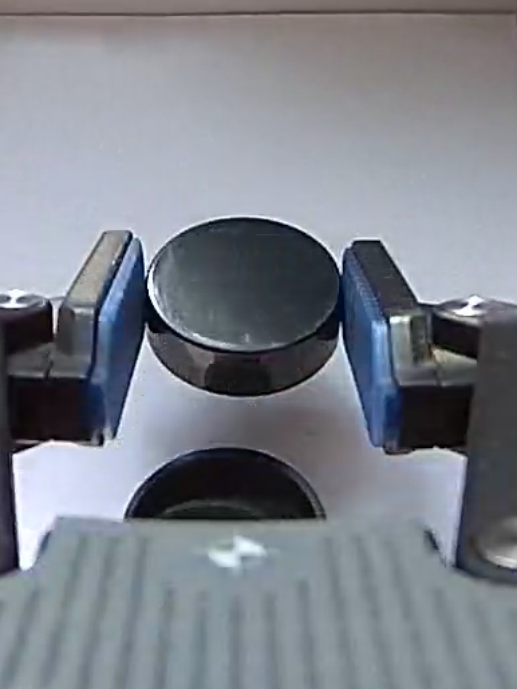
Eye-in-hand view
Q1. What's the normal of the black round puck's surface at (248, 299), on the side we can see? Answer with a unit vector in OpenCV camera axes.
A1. [0.03, -0.63, -0.78]

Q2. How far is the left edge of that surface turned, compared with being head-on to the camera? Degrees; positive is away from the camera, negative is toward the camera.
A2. -2

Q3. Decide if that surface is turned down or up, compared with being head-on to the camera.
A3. Up.

